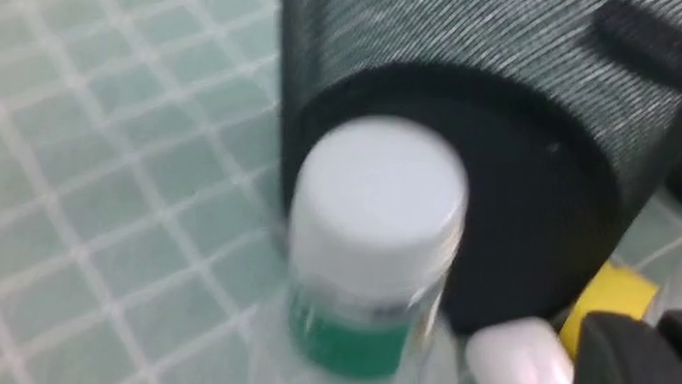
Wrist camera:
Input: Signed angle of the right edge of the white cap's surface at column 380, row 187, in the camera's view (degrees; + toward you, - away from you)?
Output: -7
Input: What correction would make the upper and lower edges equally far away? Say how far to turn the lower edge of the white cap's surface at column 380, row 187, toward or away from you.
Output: turn it away from me by 40°
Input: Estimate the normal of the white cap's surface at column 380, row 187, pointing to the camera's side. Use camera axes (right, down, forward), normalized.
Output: [0.06, -0.64, -0.77]
